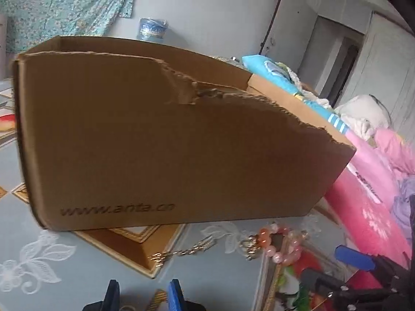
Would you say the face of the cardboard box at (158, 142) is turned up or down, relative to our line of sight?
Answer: down
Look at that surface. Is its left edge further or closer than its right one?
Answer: closer
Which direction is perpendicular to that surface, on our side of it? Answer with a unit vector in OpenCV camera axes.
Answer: (0.40, 0.60, -0.69)
